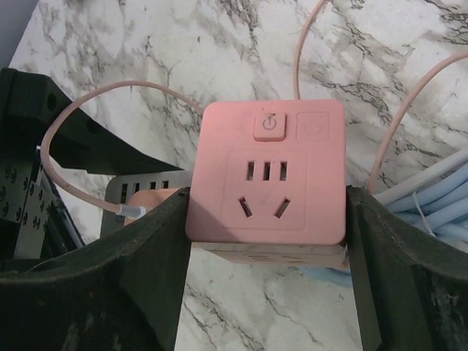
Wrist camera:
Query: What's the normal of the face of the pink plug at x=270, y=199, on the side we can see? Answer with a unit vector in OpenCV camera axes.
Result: x=-0.24, y=-0.27, z=-0.93
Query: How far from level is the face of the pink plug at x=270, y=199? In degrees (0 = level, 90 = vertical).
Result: 28 deg
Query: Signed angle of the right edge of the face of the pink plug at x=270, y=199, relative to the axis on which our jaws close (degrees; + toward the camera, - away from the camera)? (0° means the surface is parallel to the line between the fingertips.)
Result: 5
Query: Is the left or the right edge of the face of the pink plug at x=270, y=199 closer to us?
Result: the right edge
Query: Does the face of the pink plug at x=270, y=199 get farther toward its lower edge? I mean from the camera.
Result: no
